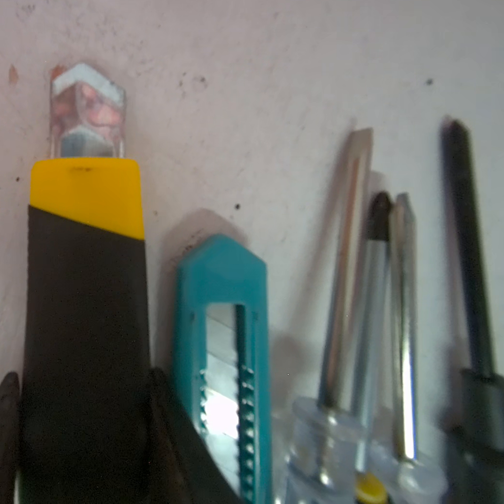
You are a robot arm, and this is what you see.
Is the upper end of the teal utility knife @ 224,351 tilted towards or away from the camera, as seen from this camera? towards
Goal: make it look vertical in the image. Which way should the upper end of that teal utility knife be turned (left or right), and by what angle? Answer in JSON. {"turn": "right", "degrees": 4}
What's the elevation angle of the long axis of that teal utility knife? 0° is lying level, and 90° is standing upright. 1 degree
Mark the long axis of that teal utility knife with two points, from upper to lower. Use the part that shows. 215,234 and 235,500
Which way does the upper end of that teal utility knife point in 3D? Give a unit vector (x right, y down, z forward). x=-0.04, y=-0.97, z=-0.23
